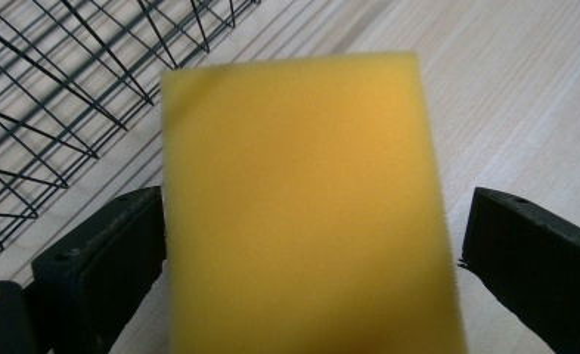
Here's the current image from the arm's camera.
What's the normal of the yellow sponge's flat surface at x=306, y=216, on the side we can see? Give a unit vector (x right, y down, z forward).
x=0.05, y=-0.20, z=-0.98
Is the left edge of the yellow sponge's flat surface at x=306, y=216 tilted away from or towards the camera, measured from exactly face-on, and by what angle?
6 deg towards
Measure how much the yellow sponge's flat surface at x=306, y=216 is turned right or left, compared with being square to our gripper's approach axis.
3 deg right
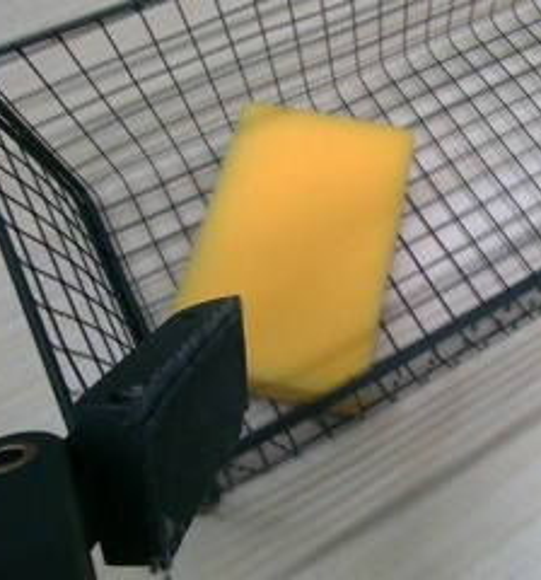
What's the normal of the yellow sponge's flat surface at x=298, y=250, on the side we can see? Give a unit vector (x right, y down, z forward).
x=-0.19, y=-0.34, z=-0.92
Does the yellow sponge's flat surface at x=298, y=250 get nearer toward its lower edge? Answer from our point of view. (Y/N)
Y
